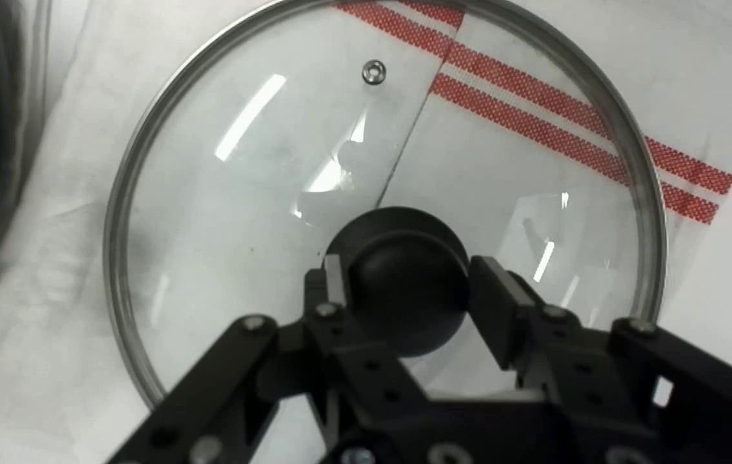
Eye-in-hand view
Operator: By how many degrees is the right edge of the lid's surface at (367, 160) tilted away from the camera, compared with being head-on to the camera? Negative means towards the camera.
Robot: 6
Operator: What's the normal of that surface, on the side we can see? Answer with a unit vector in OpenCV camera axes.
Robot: [0.10, 0.12, -0.99]
